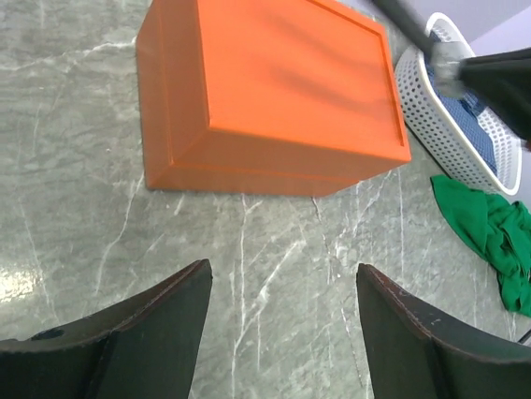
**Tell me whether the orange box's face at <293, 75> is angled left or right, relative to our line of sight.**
right

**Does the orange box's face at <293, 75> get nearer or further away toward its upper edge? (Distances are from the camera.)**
further away

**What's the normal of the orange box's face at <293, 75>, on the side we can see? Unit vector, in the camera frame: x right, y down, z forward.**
(0.55, -0.27, -0.79)

